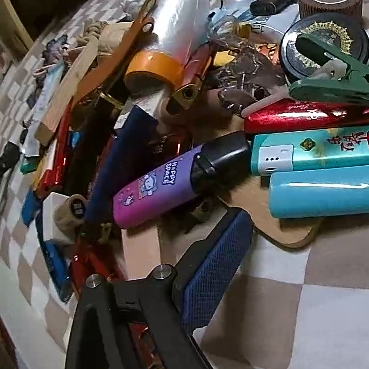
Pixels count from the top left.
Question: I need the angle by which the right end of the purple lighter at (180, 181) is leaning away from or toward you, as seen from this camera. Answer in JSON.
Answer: {"direction": "toward", "degrees": 19}

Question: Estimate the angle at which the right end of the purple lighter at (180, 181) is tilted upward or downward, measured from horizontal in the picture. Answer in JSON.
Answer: {"direction": "up", "degrees": 28}

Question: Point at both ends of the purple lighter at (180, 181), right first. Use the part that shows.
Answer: (250, 145) and (113, 217)

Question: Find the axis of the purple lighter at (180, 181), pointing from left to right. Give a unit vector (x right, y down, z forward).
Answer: [0.85, -0.43, -0.30]

